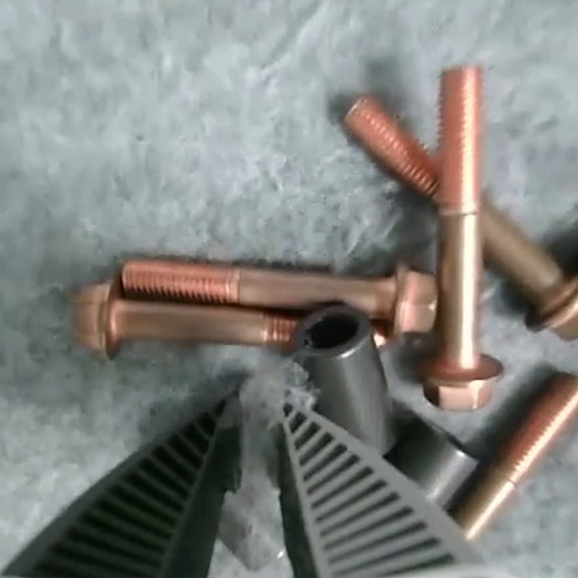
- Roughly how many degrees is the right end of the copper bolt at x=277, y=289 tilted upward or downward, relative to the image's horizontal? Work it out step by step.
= Ends: right x=436, y=304; left x=121, y=273
Result: Downward by 6°
